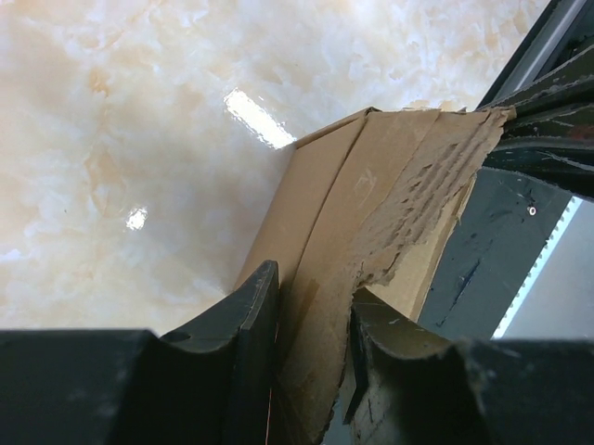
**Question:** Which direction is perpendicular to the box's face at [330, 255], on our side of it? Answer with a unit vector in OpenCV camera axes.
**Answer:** (-0.84, -0.44, -0.32)

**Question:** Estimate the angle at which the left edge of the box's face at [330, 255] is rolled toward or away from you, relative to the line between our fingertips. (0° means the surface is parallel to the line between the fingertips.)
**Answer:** 56 deg away from me.

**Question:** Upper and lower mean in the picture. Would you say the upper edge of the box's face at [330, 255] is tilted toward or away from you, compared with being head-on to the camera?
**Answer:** Away from me.

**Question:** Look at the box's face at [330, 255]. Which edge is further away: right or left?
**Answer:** The left edge.

